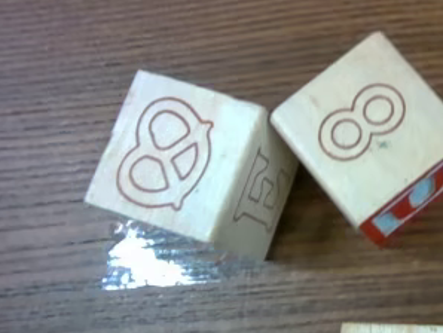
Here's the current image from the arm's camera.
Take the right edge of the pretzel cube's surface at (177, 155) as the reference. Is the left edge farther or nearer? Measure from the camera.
Farther
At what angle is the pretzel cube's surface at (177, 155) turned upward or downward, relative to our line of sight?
20° up
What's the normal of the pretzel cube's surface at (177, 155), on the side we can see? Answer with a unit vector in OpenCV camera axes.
[-0.40, -0.28, -0.87]
